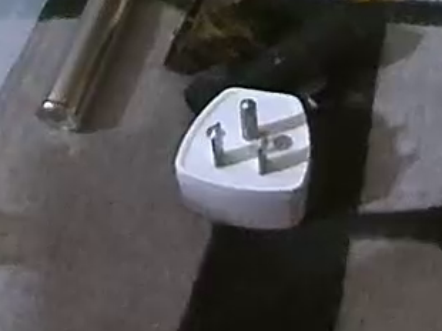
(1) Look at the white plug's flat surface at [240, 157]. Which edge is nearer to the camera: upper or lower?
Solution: lower
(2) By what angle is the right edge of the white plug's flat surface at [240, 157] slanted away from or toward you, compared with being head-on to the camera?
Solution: toward by 2°
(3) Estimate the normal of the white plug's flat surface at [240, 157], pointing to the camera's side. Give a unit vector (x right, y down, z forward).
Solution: [-0.05, -0.52, -0.85]
